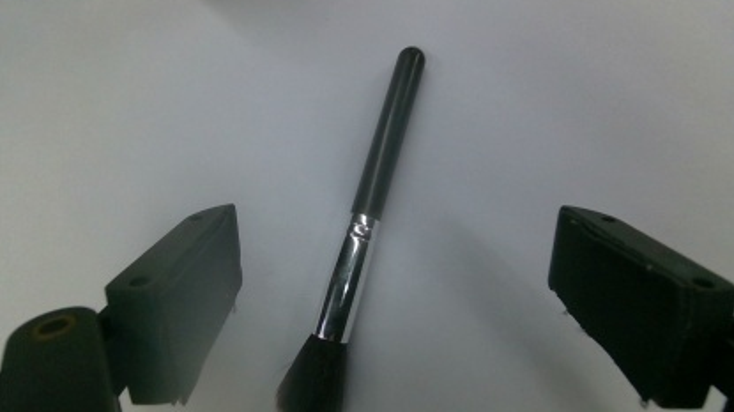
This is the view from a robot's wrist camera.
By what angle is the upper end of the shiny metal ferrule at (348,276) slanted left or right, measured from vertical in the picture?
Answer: 16° right
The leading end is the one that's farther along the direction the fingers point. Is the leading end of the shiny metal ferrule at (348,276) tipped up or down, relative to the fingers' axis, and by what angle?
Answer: 60° up
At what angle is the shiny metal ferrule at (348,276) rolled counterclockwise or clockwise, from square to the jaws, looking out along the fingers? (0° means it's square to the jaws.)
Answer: 18° clockwise
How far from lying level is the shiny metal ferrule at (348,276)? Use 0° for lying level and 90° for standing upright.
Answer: 2°
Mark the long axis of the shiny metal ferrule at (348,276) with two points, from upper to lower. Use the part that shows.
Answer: (366,215) and (330,340)
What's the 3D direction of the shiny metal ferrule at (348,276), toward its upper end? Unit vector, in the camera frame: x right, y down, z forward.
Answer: [0.27, -0.94, 0.19]
